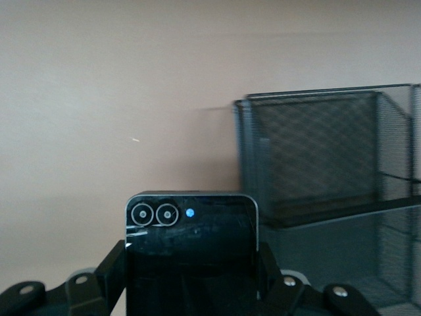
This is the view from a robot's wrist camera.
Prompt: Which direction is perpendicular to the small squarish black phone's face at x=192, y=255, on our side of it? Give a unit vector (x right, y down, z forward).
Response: [0.00, -0.03, -1.00]

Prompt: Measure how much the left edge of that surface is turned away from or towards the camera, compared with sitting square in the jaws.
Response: 0 deg

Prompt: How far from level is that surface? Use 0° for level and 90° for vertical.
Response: 11 deg

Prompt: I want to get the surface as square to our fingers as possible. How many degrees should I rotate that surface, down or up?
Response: turn it 8 deg down

